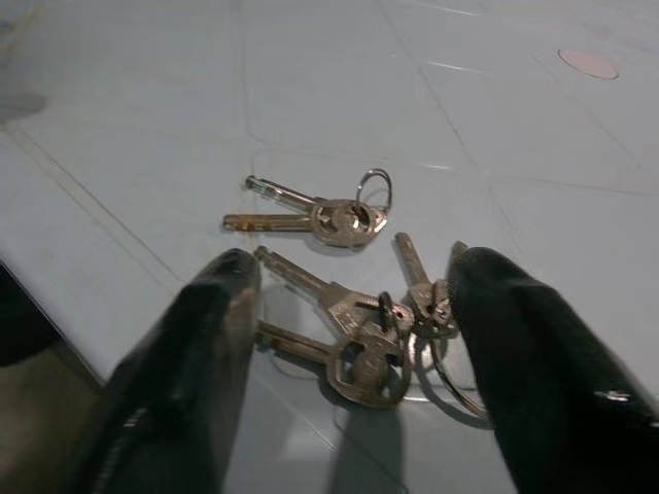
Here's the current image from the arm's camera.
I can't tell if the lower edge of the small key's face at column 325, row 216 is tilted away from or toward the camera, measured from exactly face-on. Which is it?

Toward the camera.

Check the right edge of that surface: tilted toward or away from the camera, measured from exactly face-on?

Away from the camera.

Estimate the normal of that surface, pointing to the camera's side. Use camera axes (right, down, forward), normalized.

[0.18, -0.66, -0.73]

